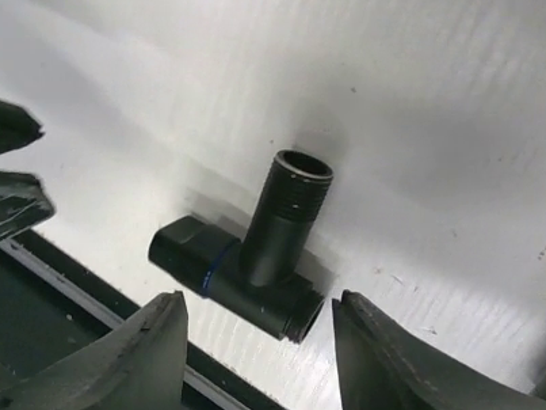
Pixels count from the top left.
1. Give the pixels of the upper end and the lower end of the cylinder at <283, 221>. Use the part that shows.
<306, 154> and <259, 287>
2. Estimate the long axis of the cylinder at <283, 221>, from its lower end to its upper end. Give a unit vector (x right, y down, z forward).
x=0.29, y=-0.87, z=-0.39
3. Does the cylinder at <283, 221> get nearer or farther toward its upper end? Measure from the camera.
Nearer
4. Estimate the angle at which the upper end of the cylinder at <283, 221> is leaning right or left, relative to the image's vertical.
19° right
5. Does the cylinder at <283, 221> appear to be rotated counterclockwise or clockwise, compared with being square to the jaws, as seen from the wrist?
Clockwise
